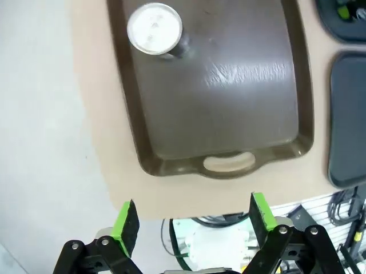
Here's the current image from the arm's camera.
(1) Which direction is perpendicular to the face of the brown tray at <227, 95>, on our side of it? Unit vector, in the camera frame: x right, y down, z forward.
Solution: x=-0.10, y=0.30, z=-0.95
